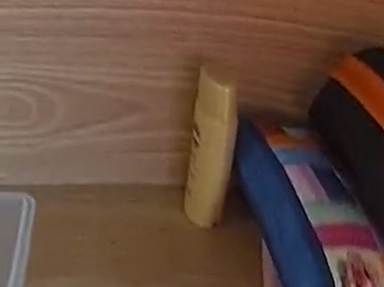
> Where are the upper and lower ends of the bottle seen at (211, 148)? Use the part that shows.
(219, 70) and (199, 226)
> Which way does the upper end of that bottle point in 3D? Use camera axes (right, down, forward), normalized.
x=0.12, y=-0.89, z=-0.43
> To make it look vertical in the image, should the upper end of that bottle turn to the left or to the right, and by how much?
turn it to the left by 7°
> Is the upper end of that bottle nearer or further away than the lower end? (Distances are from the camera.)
nearer
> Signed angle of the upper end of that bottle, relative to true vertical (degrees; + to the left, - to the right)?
1
